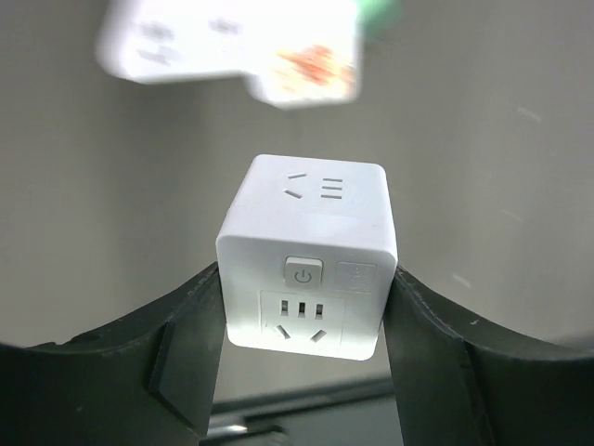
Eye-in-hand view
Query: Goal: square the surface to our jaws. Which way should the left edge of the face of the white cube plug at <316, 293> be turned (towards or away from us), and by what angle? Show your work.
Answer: Normal (right, down, forward): (-0.11, 0.51, -0.85)
Line between the fingertips: (1.00, 0.00, -0.03)
Result: Turn it towards us by 5 degrees.
